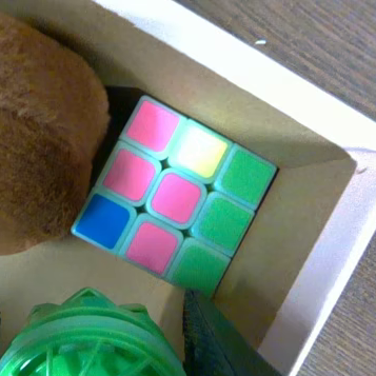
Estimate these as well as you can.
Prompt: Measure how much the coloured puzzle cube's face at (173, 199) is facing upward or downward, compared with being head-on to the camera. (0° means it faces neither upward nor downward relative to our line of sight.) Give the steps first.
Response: Normal (right, down, forward): [0.32, -0.04, -0.95]
Result: 0°

